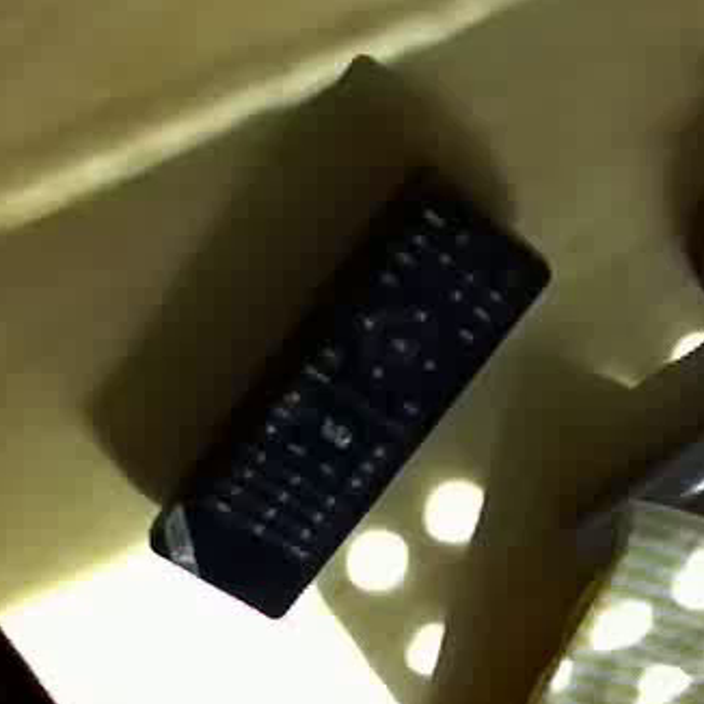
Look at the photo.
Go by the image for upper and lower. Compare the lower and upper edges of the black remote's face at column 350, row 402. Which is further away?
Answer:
lower
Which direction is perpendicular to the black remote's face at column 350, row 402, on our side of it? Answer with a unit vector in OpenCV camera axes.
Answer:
x=0.05, y=0.33, z=-0.94
